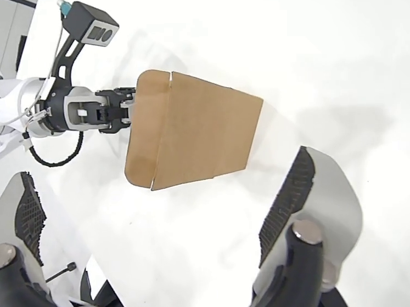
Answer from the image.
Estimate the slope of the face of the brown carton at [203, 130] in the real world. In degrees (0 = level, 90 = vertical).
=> 89 degrees
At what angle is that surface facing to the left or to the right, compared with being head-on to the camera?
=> 59 degrees right
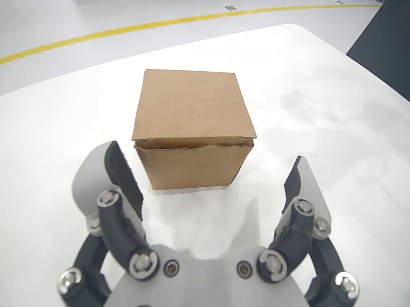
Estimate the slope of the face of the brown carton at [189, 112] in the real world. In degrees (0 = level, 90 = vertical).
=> 4 degrees
